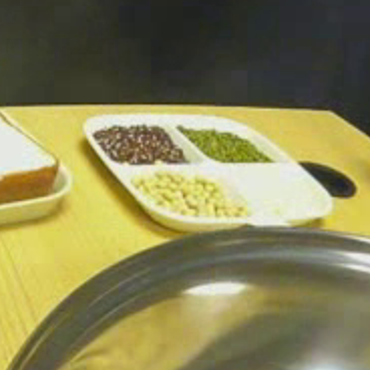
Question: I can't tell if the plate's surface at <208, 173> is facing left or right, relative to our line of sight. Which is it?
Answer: right

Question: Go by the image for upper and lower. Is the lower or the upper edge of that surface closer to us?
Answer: lower

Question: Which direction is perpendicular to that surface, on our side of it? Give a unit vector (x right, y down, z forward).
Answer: (0.22, -0.85, -0.48)

